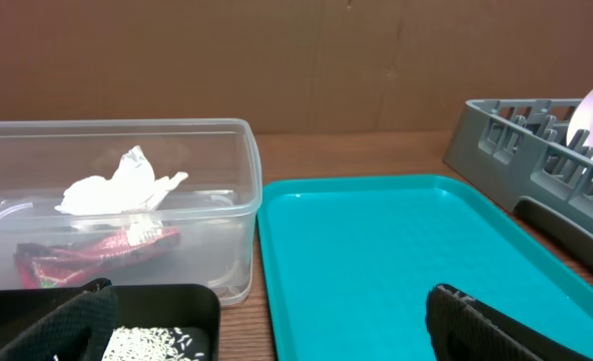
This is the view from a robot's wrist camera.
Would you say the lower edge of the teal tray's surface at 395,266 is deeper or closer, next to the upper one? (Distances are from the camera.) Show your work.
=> Normal (right, down, forward): x=0.07, y=-0.85, z=-0.52
Result: Closer
